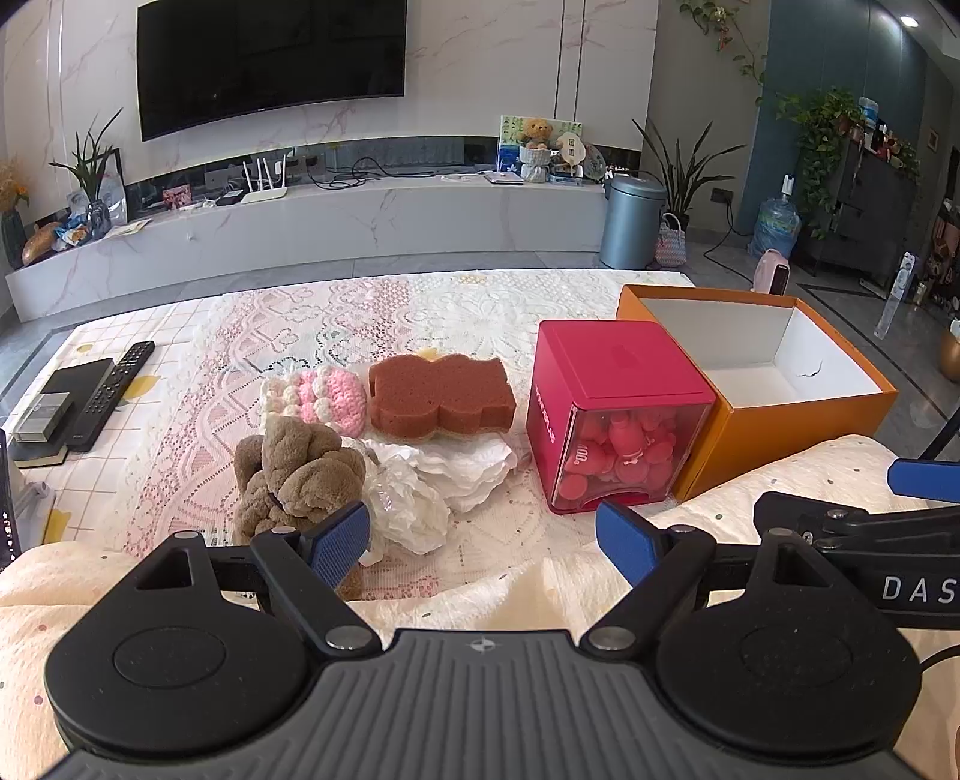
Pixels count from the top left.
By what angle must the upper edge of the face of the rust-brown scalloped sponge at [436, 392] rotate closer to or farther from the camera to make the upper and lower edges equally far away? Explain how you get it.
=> Normal (right, down, forward): [0.14, -0.72, -0.68]
Result: turn it 46° closer to the camera
